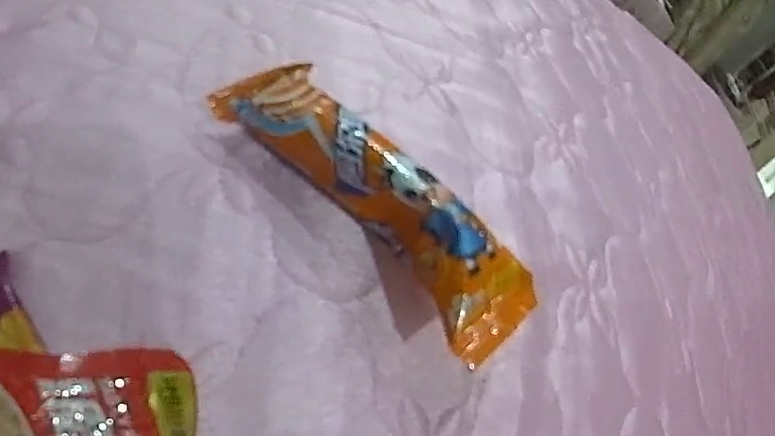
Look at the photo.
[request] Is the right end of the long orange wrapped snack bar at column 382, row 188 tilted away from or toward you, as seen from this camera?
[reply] Toward me
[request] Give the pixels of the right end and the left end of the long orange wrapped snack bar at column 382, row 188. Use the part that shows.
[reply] column 520, row 326 and column 226, row 71
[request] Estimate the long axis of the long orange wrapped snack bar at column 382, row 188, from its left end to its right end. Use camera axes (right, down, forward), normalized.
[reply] x=0.74, y=0.63, z=-0.24
